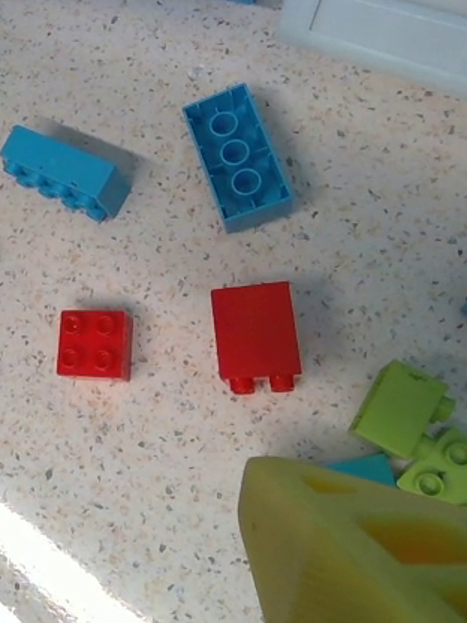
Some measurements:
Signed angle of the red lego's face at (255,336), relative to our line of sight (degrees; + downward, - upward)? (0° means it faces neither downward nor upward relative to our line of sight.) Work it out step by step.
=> Normal (right, down, forward): x=-0.08, y=-0.20, z=-0.98
Result: -9
